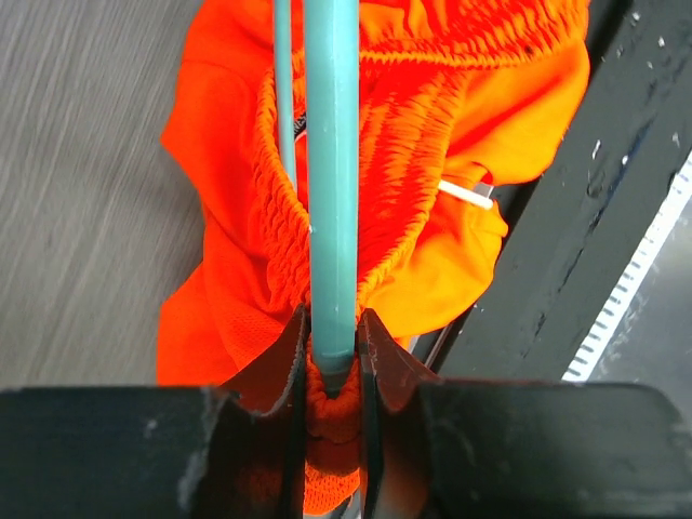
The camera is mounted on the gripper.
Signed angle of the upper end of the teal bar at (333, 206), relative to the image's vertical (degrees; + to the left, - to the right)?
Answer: 0
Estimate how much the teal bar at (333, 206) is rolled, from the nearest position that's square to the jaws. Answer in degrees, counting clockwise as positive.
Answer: 0
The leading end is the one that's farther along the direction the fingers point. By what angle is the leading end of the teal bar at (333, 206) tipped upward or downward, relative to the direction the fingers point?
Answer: 63 degrees upward.
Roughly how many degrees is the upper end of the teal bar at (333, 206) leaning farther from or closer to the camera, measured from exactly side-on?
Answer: 20 degrees closer to the camera.
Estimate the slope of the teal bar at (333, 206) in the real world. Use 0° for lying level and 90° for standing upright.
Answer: 13 degrees.
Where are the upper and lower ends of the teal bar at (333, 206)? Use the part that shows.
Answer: (333, 0) and (333, 393)
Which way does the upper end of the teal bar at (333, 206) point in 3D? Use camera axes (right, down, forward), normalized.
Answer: x=0.01, y=-0.92, z=-0.39
